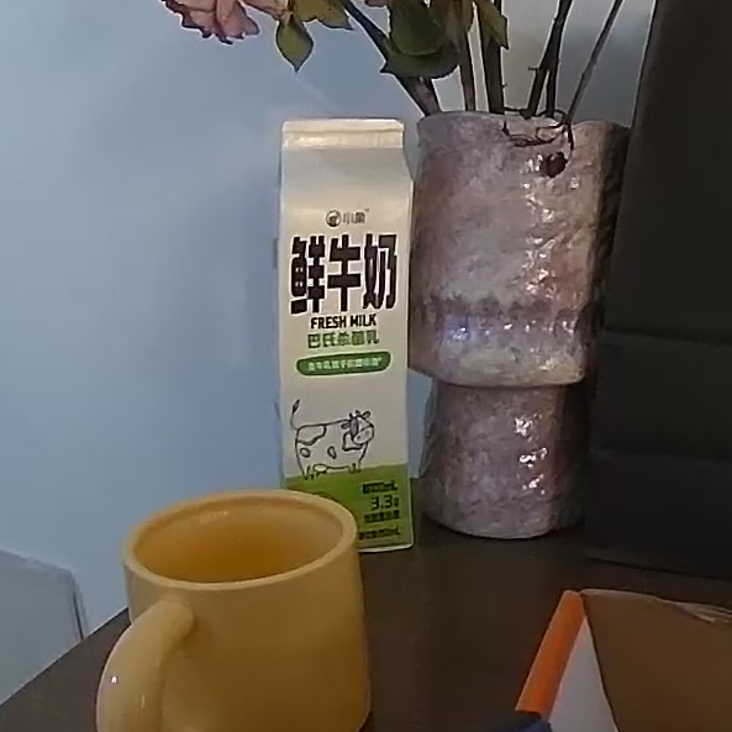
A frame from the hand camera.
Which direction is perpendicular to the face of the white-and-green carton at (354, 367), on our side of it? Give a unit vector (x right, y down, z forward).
(0.16, 0.18, -0.97)
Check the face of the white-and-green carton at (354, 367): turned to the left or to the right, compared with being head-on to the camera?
Right.
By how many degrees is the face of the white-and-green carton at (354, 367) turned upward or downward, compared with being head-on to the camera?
11° down.
